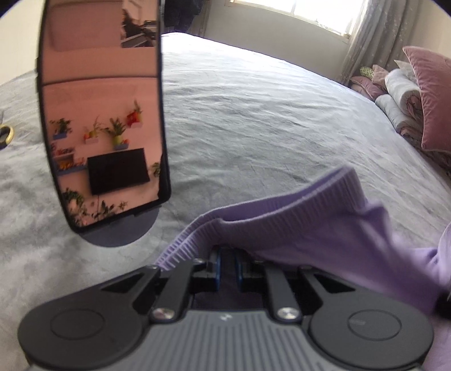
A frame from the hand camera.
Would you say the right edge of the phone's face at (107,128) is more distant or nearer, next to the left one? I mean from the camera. more distant
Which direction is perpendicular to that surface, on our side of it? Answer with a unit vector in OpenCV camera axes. x=0.65, y=0.30, z=-0.70
